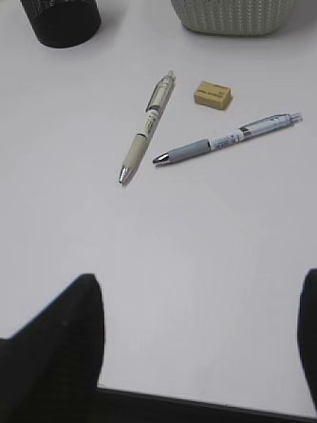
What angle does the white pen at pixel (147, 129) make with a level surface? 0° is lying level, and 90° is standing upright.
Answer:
0 degrees
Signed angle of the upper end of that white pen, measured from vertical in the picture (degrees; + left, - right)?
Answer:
-24
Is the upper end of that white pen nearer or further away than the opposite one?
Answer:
further away
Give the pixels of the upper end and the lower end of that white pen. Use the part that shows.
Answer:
(172, 71) and (122, 184)
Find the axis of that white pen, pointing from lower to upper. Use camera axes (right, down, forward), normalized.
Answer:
x=0.30, y=-0.82, z=0.49
